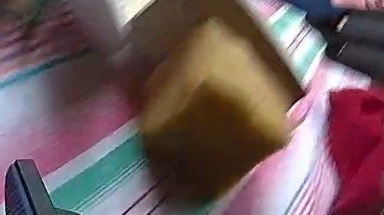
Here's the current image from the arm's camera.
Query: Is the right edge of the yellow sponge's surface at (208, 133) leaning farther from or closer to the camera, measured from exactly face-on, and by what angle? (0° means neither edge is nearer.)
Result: farther by 3°
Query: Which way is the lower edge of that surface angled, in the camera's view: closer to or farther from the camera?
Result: farther
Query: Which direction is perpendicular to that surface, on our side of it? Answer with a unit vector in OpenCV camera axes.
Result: (0.02, 0.64, -0.77)
